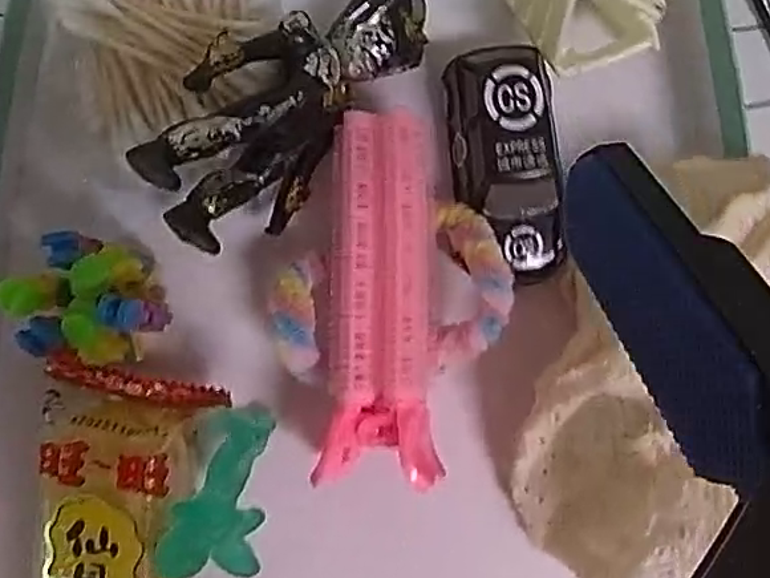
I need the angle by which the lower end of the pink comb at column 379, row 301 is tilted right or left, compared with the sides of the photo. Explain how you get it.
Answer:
Ends: lower column 375, row 490; upper column 378, row 110
Result: 0°
